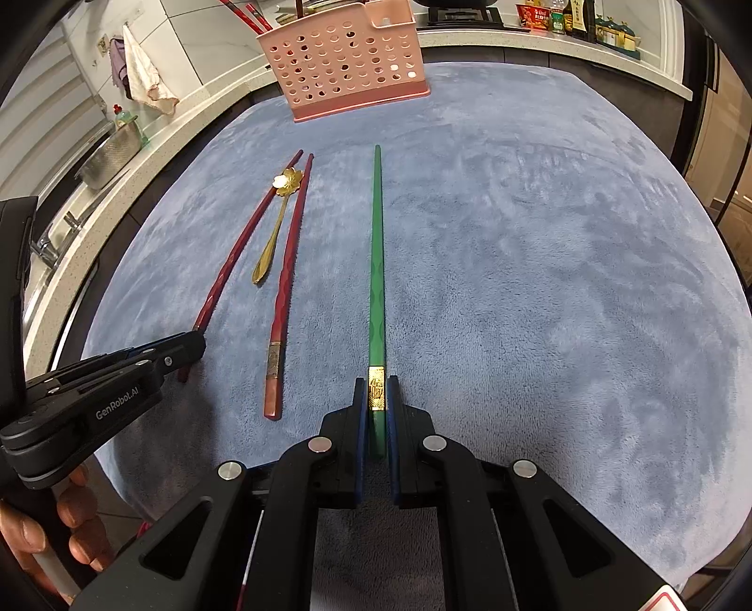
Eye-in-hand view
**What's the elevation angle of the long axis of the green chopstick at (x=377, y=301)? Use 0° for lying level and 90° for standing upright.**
0°

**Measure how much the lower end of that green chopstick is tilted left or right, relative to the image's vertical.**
0°

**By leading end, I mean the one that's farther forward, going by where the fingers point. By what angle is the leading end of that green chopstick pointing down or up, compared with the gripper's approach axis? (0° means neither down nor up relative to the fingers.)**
45° up

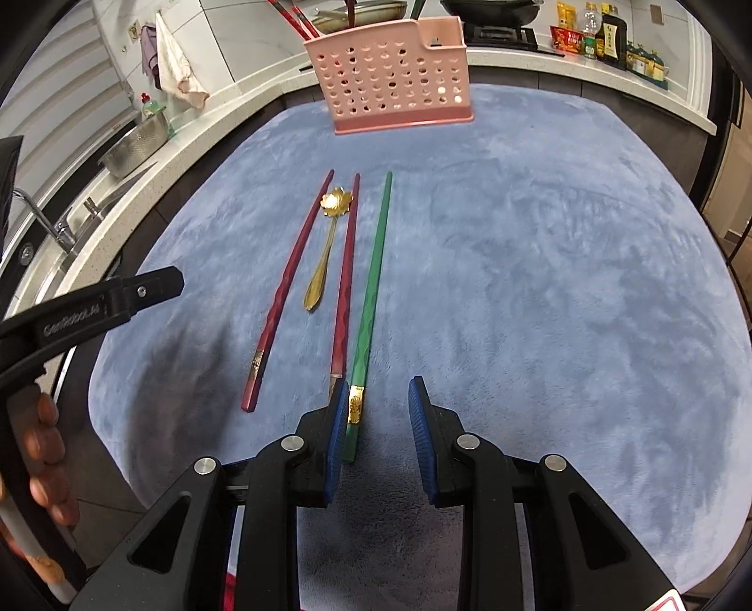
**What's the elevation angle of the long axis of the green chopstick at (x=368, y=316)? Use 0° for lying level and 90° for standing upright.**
1°

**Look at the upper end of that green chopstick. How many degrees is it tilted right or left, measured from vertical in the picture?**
8° right

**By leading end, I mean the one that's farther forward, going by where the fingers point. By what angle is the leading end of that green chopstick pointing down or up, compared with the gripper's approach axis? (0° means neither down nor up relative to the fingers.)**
44° up

